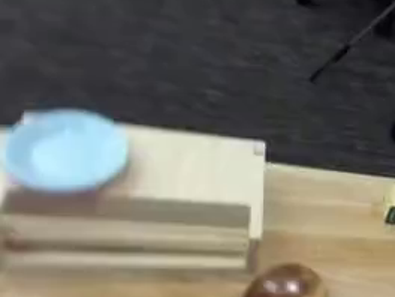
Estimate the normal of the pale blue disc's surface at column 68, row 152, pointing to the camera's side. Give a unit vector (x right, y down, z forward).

[0.05, -0.65, -0.75]

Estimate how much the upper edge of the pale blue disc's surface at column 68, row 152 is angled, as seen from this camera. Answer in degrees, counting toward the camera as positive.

-41

